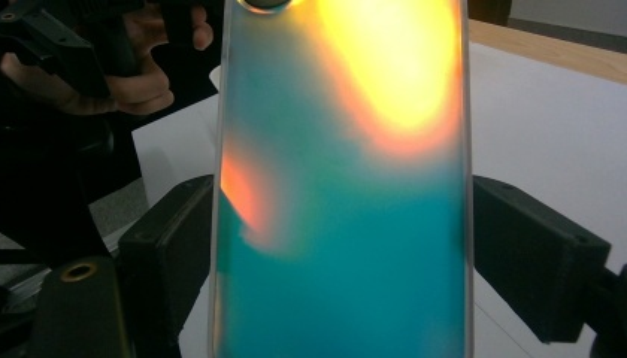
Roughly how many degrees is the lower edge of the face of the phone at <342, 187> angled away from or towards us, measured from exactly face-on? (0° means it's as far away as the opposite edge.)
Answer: towards us by 4 degrees
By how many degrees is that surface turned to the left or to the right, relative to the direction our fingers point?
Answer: to the left by 6 degrees
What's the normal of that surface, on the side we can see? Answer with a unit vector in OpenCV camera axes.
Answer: [-0.07, -0.09, -0.99]
